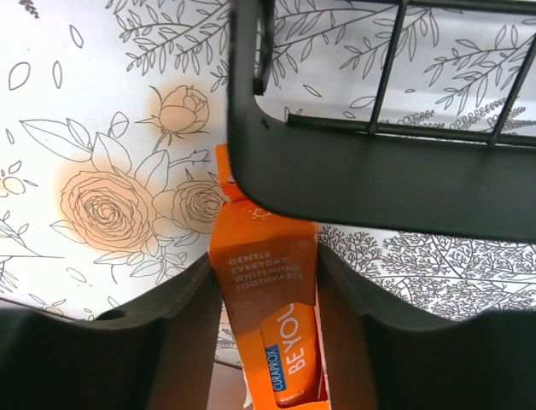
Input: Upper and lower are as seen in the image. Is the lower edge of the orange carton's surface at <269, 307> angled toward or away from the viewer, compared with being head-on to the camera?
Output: away from the viewer
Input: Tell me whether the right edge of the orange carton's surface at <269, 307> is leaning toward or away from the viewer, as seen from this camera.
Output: away from the viewer
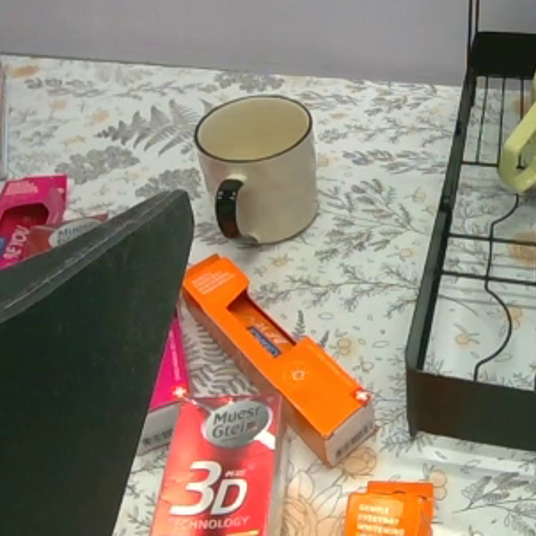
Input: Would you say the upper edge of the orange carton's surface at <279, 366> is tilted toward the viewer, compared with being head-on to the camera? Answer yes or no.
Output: no
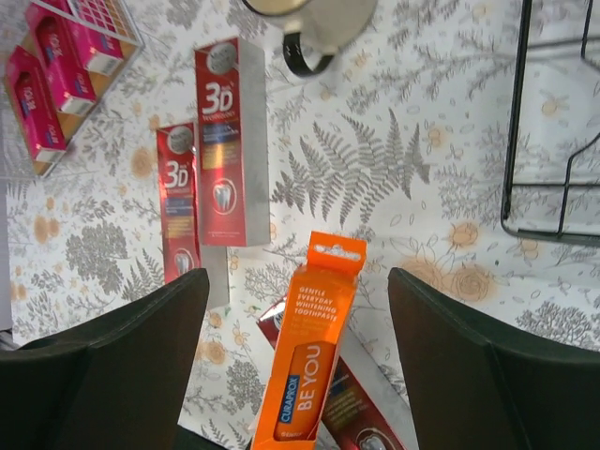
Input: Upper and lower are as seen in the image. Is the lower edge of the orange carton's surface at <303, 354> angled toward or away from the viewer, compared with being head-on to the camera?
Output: away from the viewer
